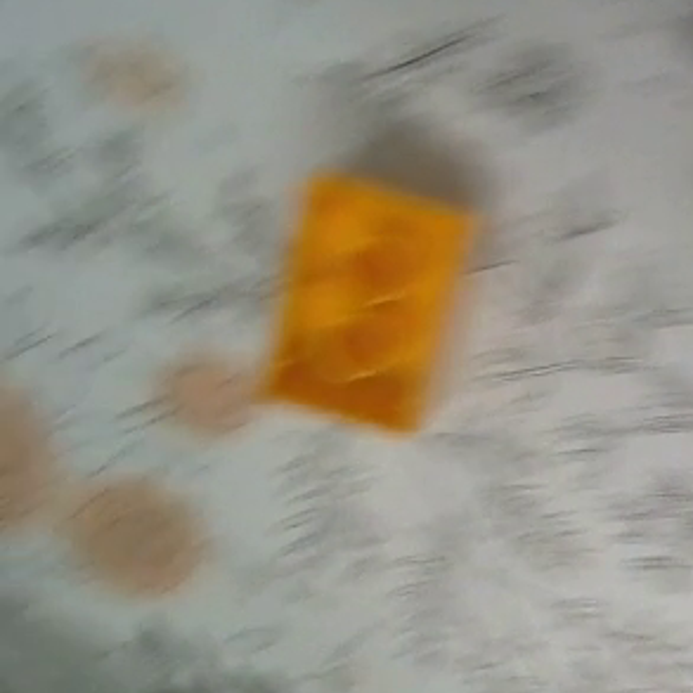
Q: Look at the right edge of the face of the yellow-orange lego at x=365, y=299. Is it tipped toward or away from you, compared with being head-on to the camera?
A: Toward me
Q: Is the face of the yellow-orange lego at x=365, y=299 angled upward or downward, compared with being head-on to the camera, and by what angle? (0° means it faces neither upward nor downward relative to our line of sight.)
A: 5° downward
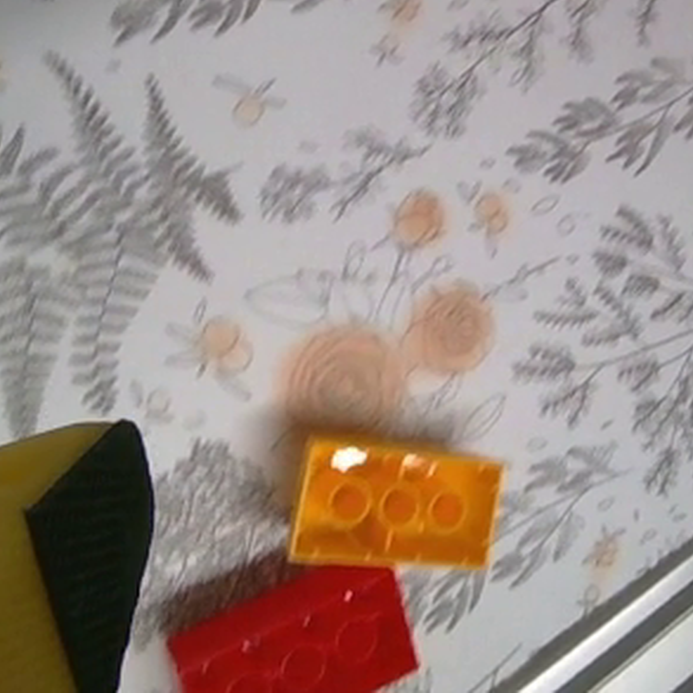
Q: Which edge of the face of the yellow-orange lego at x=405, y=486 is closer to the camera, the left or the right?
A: The left edge
